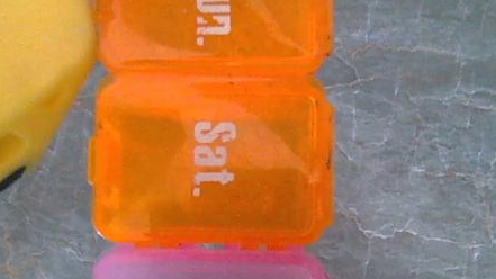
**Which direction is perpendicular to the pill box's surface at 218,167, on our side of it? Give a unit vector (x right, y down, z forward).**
[0.01, -0.21, -0.98]

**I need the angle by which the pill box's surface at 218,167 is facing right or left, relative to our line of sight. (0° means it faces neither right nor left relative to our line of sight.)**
3° left.

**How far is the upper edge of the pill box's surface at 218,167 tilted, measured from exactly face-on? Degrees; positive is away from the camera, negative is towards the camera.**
9

